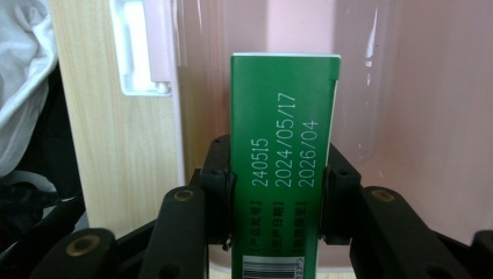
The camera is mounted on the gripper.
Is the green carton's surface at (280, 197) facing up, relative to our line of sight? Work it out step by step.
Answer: Normal (right, down, forward): (-0.02, 0.23, -0.97)
Result: nope
